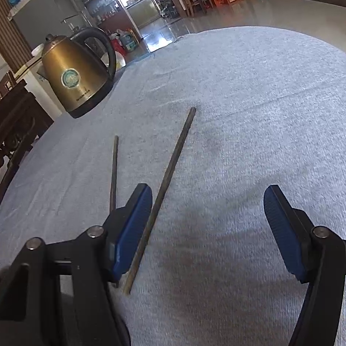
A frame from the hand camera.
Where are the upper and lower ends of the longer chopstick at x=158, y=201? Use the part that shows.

x=194, y=107 and x=125, y=294

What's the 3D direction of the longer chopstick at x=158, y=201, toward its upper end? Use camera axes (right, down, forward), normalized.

[0.31, -0.83, 0.46]

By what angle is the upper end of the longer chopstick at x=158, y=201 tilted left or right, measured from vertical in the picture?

right by 20°

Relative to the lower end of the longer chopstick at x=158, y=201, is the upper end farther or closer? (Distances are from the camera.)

farther

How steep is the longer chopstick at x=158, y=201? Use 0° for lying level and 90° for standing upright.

2°

